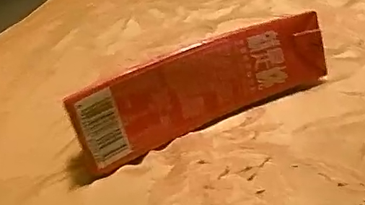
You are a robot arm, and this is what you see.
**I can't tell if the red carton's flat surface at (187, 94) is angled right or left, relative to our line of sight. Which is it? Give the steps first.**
Normal (right, down, forward): (0.26, 0.04, -0.97)
Result: Right

